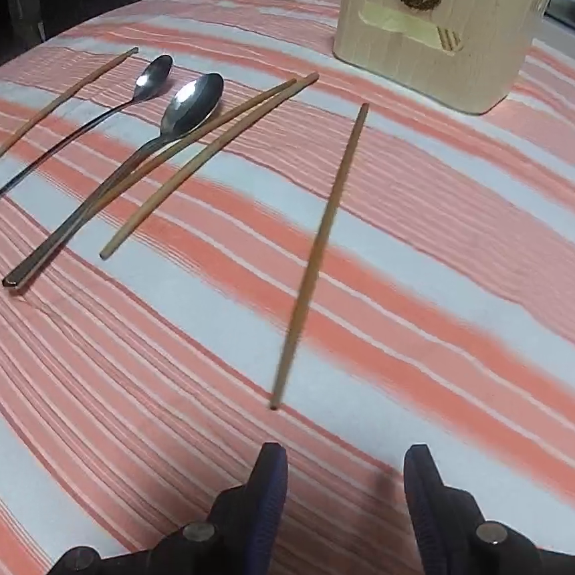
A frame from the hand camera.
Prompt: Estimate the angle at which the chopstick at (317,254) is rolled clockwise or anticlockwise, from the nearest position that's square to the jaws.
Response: 15° clockwise

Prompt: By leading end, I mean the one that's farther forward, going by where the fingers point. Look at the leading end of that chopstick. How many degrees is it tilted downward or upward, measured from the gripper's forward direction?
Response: 45° up

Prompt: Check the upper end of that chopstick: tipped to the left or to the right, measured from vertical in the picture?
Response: right

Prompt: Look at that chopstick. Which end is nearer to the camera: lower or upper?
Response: lower

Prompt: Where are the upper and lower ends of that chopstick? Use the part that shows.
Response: (366,103) and (272,409)

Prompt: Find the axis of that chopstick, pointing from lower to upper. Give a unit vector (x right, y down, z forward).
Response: (0.25, -0.78, 0.57)

